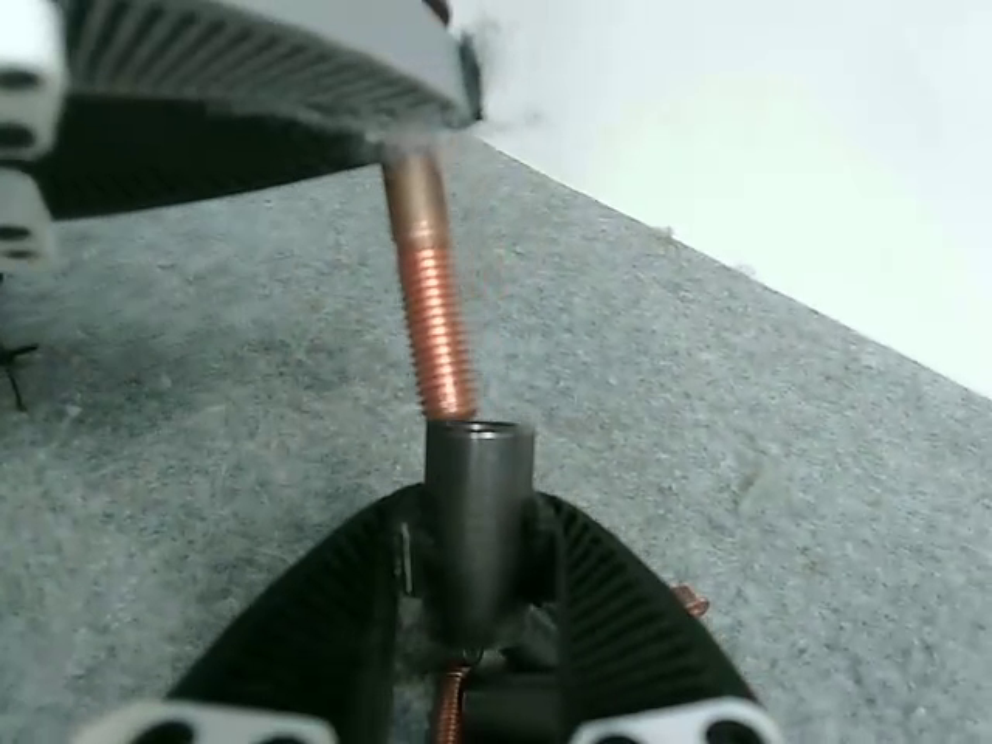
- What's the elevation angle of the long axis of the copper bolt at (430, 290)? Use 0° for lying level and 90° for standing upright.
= 50°.
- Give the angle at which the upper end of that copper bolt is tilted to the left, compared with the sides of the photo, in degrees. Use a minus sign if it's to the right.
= 9
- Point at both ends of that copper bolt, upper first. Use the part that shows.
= (408, 150) and (451, 422)
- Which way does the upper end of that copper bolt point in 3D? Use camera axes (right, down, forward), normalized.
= x=-0.15, y=-0.99, z=-0.04
